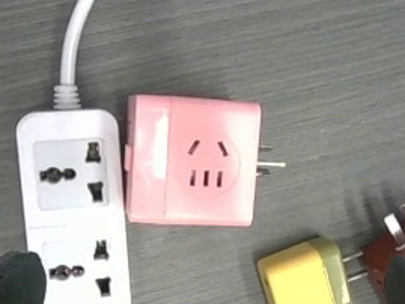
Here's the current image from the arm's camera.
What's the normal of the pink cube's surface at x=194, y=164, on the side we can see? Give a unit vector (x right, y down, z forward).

x=0.17, y=0.08, z=-0.98

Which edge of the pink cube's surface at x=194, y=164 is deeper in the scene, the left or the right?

the right edge

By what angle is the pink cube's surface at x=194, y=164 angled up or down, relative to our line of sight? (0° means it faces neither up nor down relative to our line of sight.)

down by 6 degrees

